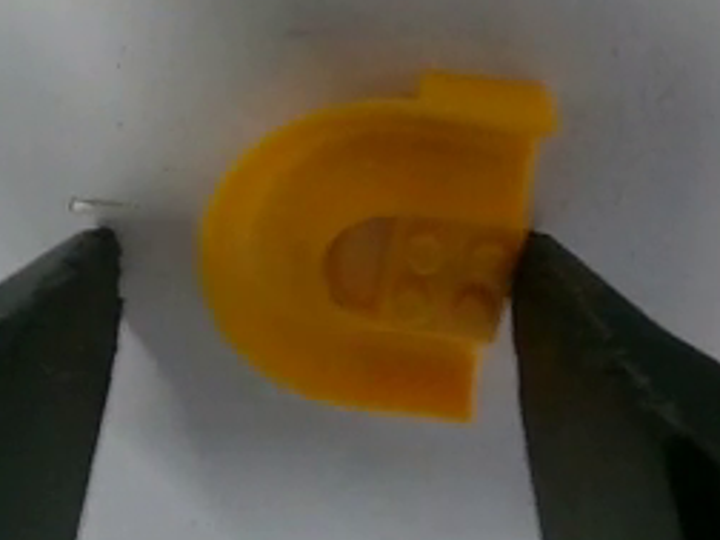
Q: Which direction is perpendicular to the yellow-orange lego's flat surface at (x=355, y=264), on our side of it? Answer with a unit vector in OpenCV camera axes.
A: x=0.03, y=0.59, z=-0.81
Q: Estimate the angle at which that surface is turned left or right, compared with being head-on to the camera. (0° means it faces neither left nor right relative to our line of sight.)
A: 2 degrees right
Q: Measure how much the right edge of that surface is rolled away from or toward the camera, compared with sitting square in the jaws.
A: 2 degrees away from the camera
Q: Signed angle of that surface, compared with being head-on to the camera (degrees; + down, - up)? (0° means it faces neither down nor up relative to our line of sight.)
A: 36
